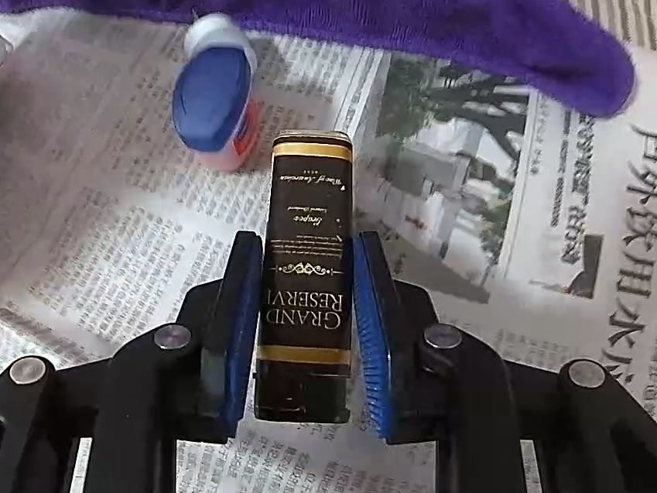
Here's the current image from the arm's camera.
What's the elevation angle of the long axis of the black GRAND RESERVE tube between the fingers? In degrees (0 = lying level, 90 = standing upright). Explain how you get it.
Ends: lower (x=301, y=422); upper (x=312, y=131)
Axis, upper to lower (right, down, forward): (-0.01, 0.92, -0.39)
Up: (-0.05, -0.26, -0.96)
Result: 7°

